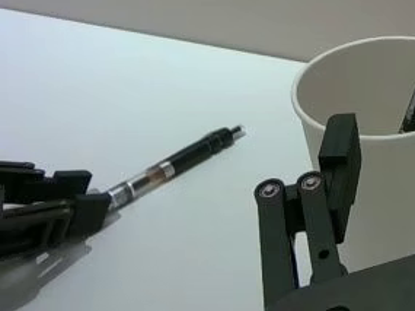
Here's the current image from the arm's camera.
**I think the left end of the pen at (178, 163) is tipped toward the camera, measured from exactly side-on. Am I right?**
yes

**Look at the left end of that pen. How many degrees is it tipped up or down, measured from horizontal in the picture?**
down by 29 degrees

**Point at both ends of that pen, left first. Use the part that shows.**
(106, 203) and (242, 127)

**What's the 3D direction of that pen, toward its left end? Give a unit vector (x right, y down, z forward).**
(-0.80, 0.44, -0.41)

